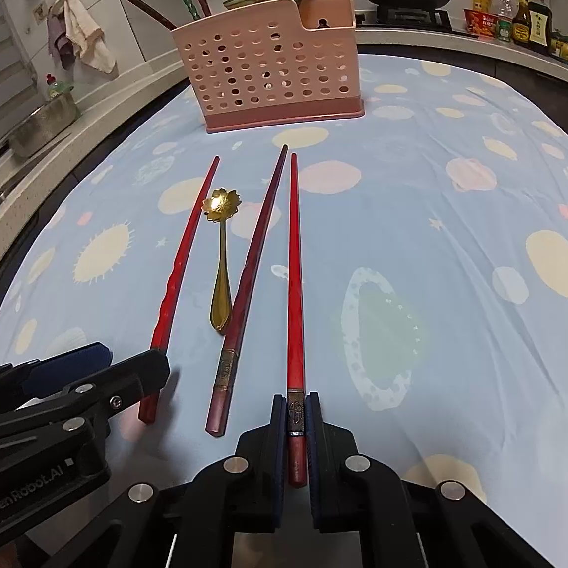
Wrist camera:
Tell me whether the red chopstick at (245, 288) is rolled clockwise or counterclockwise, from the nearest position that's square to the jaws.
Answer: Clockwise
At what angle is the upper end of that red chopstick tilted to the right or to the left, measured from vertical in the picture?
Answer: 14 degrees to the right
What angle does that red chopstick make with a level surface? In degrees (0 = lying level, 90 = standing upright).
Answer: 1 degree
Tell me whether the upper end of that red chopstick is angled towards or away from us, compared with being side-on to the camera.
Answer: Away from us
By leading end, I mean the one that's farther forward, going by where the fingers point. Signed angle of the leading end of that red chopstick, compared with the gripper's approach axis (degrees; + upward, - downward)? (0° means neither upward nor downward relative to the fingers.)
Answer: 46
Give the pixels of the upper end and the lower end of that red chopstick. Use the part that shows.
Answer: (286, 144) and (213, 436)
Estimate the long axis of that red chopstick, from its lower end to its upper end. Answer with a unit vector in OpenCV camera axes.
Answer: (0.13, -0.78, 0.61)
